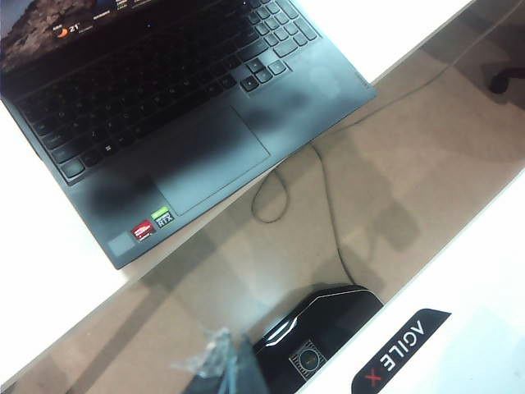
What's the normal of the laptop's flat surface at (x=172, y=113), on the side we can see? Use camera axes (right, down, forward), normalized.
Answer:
[0.11, -0.31, -0.94]
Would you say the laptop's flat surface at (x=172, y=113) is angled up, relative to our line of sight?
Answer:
Yes.
